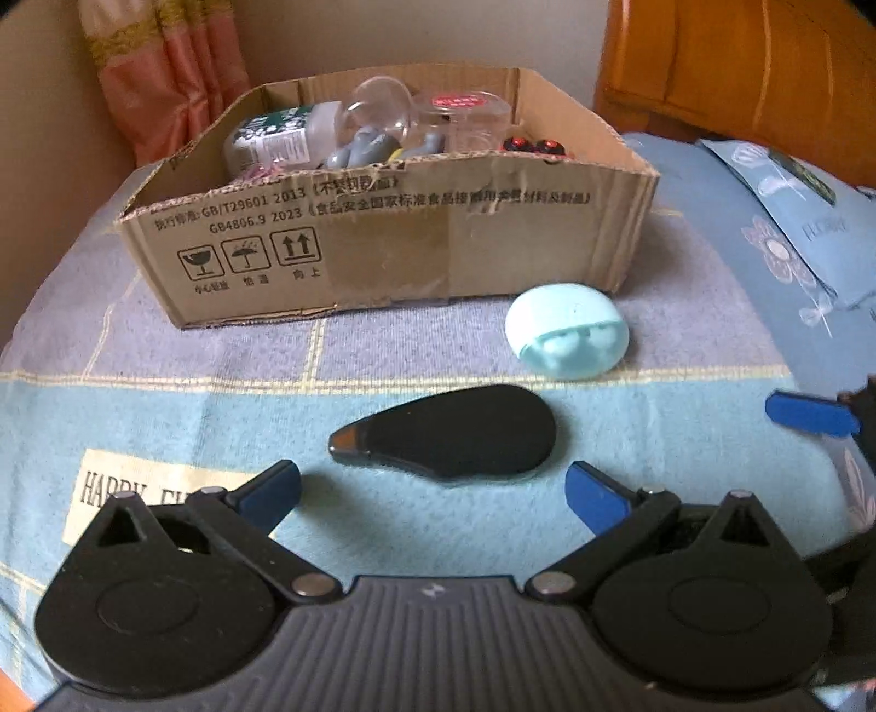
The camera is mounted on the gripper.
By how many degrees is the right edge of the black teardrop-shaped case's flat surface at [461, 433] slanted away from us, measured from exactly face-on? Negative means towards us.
4
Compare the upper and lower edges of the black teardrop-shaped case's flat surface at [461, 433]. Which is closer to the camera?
The lower edge
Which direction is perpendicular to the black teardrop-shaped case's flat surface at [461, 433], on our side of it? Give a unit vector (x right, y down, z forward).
x=0.01, y=-0.58, z=-0.81
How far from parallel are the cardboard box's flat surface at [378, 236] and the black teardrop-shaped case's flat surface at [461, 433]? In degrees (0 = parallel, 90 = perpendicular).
87°
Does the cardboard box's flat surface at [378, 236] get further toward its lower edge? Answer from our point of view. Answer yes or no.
Yes
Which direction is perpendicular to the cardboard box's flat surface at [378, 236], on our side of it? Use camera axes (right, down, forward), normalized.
x=0.10, y=0.78, z=-0.62
